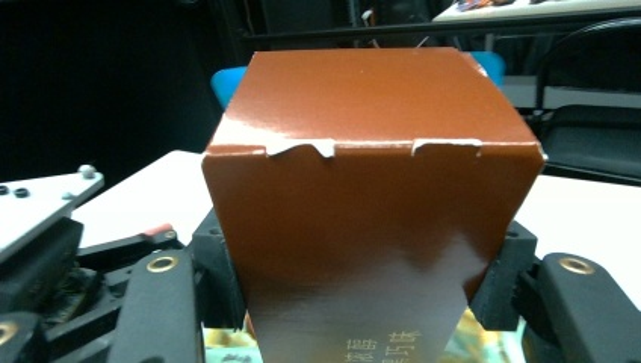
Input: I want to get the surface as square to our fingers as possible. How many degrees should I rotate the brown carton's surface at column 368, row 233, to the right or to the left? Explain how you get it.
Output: Normal (right, down, forward): x=-0.01, y=0.61, z=-0.79
Fingers: x=-0.01, y=-0.31, z=0.95
Result: turn it to the right by 1 degree
